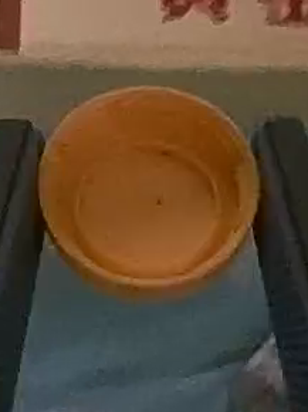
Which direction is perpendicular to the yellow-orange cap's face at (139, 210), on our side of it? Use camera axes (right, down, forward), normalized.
(0.08, -0.18, -0.98)

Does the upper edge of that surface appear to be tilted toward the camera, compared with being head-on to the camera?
No

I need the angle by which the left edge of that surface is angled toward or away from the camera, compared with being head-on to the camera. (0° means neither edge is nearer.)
4 degrees toward the camera

